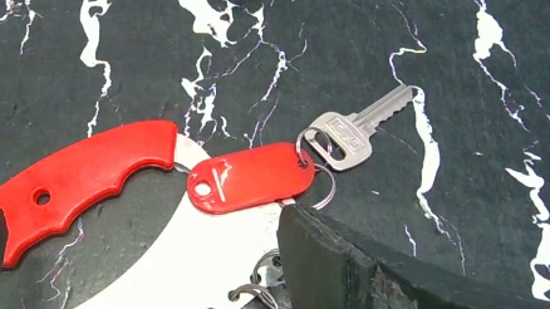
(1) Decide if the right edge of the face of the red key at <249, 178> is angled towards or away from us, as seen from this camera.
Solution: away
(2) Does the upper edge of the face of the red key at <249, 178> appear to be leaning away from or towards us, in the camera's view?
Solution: away
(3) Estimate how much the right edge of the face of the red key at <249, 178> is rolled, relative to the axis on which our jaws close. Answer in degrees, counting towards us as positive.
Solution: 4
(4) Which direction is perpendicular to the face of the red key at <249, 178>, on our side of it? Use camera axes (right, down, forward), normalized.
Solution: (0.18, -0.37, -0.91)
